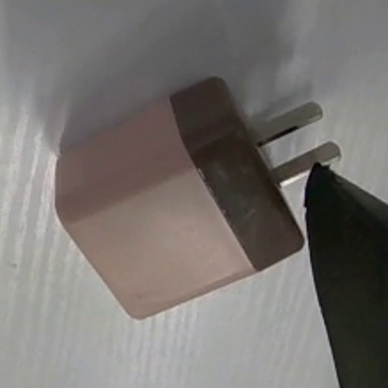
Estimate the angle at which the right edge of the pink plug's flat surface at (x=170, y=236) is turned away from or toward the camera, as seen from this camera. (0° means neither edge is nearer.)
away from the camera by 5°
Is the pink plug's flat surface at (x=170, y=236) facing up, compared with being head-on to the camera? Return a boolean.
false
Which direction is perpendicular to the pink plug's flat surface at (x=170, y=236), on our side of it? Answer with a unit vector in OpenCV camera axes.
x=0.09, y=0.60, z=-0.80
